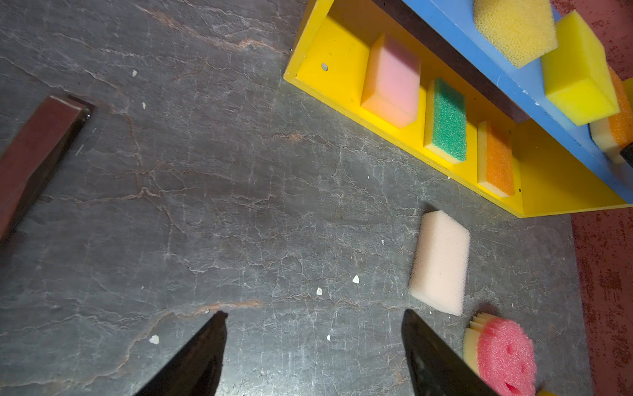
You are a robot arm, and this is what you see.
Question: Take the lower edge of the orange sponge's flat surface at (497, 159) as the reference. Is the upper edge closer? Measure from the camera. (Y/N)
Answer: N

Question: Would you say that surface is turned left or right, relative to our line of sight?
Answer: right

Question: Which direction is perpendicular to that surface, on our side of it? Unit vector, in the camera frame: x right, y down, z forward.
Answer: x=0.37, y=-0.20, z=-0.91

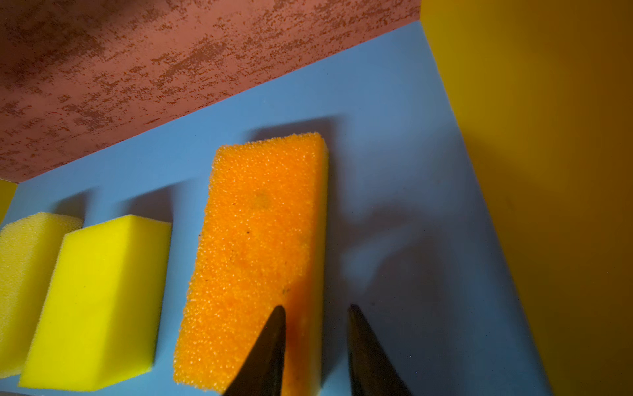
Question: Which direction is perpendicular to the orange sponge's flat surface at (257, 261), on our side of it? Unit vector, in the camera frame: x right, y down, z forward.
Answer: x=-0.31, y=-0.31, z=-0.90

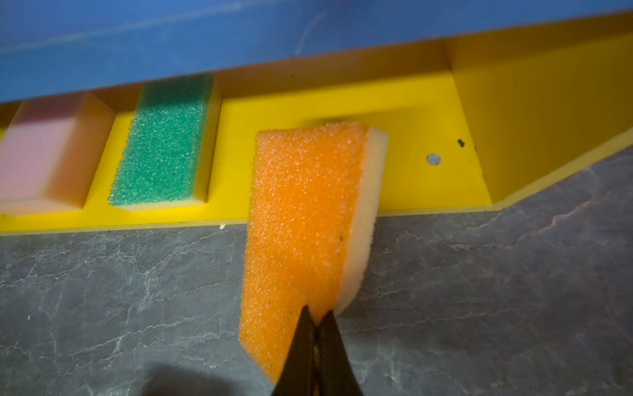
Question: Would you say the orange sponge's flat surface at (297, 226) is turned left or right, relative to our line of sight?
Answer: left

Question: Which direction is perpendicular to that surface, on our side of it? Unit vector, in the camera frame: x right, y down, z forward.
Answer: x=-0.68, y=-0.07, z=-0.73

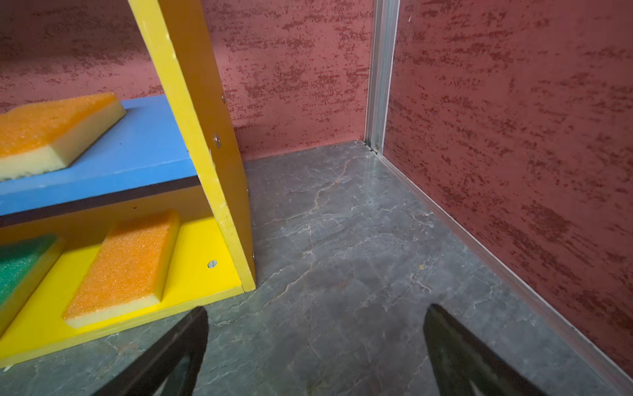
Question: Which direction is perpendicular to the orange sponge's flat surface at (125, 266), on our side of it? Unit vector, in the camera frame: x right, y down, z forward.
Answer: x=-0.06, y=-0.76, z=-0.65

